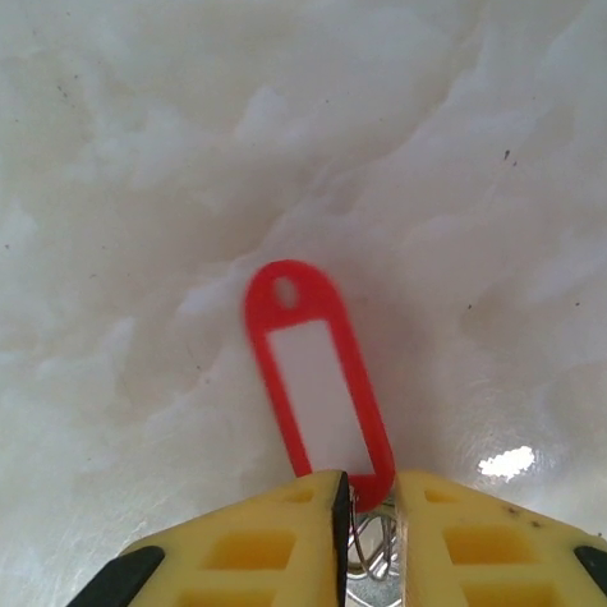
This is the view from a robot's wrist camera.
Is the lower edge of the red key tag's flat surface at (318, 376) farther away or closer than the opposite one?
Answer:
Farther away
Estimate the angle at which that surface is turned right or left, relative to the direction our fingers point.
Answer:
Right by 2°
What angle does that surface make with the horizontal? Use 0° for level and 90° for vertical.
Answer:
2°
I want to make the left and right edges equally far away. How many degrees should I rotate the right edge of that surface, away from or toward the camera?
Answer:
Turn it away from the camera by 3°
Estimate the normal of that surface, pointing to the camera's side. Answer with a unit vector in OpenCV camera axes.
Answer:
x=-0.09, y=0.11, z=-0.99
